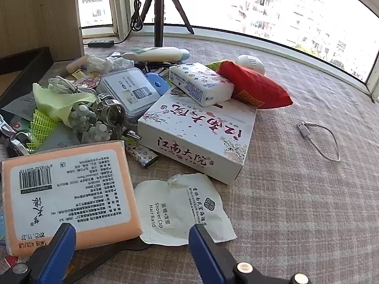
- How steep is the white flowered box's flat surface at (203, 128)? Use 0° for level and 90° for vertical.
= 4°
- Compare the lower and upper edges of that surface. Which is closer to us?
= lower
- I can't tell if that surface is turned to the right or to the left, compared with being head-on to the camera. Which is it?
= right
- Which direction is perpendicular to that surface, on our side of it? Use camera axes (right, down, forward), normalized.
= [0.17, -0.70, -0.70]
